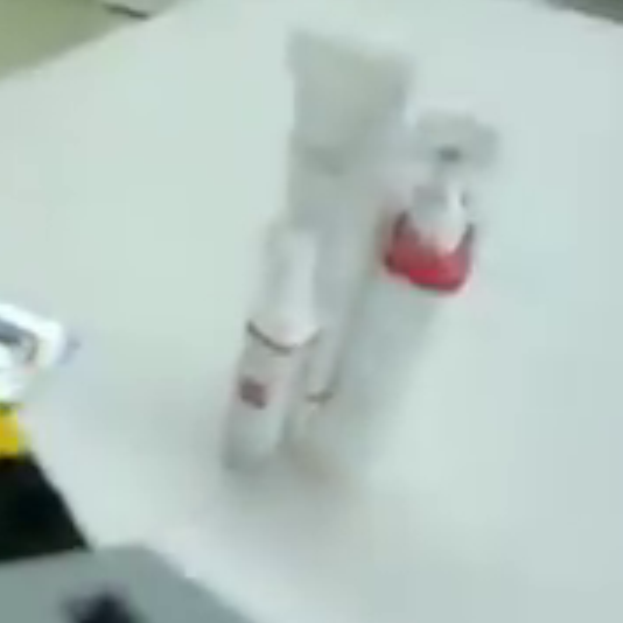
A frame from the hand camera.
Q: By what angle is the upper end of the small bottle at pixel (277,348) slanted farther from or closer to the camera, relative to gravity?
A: Farther from the camera by 5 degrees.
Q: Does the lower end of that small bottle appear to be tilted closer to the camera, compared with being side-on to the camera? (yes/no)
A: No.
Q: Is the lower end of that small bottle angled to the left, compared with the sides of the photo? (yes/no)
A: Yes.
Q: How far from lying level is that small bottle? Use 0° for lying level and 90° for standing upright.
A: 85 degrees.
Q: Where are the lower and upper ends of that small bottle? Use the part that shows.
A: (242,468) and (301,226)
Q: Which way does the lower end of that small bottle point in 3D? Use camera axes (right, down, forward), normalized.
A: x=-0.17, y=0.83, z=0.53
